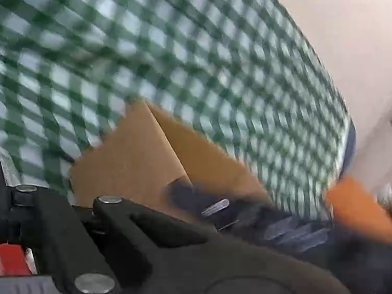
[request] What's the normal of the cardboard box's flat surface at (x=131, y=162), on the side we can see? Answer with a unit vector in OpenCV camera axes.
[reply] [-0.56, -0.36, -0.75]
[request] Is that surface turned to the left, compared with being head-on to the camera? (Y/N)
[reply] Y
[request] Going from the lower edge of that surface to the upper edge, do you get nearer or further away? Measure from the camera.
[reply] further away
